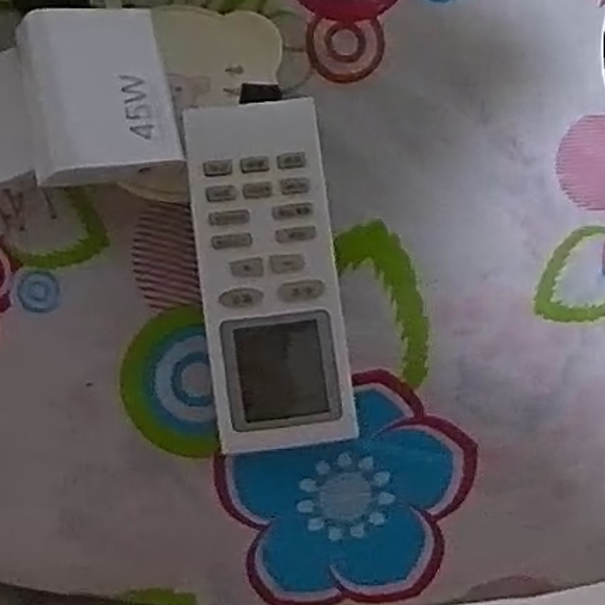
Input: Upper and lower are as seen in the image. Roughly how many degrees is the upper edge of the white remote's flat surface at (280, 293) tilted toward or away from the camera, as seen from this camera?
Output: 6 deg toward the camera
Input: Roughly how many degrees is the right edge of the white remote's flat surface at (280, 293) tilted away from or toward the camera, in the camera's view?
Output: 3 deg away from the camera
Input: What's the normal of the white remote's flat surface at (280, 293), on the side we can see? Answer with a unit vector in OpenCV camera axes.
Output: (0.07, 0.12, -0.99)
